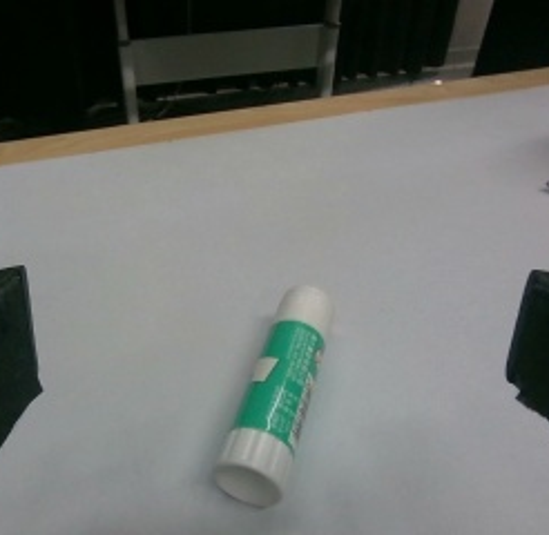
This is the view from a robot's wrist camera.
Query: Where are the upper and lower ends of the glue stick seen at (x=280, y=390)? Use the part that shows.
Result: (x=310, y=286) and (x=247, y=502)
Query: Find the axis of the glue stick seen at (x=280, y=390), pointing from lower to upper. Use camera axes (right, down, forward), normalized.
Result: (0.24, -0.60, 0.76)
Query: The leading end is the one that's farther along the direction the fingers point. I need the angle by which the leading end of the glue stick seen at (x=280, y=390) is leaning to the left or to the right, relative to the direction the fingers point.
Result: Right by 20 degrees.
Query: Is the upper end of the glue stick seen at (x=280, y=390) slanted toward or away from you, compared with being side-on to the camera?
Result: Away.
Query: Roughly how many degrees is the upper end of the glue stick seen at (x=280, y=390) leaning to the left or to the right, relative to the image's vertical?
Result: Right by 16 degrees.
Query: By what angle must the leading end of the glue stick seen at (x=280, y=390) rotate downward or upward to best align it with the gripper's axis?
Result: Turn it down by 22 degrees.
